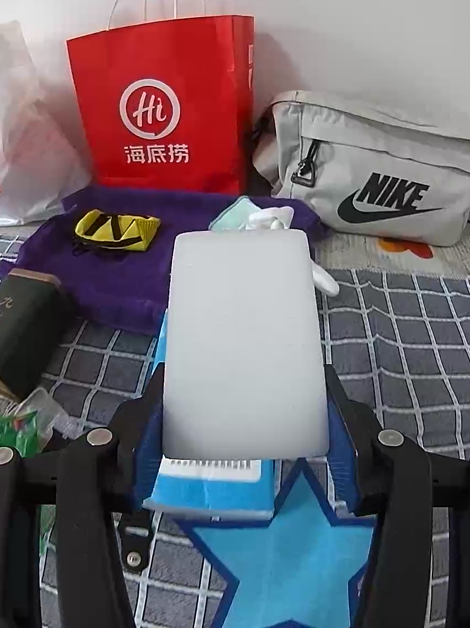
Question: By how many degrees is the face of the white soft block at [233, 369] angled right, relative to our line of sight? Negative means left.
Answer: -4

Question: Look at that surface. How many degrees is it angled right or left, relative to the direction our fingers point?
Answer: Left by 3°

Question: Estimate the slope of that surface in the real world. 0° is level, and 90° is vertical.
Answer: 19°

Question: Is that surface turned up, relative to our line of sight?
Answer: Yes

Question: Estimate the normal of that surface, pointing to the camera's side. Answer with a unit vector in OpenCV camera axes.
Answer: x=-0.06, y=-0.37, z=-0.93

